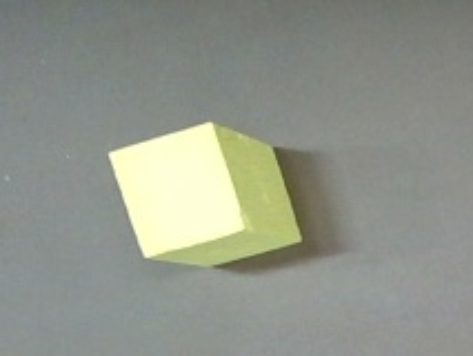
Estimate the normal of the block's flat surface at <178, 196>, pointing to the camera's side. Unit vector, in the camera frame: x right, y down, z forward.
[-0.50, -0.12, -0.86]
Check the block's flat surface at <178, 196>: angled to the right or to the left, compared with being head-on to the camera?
to the left
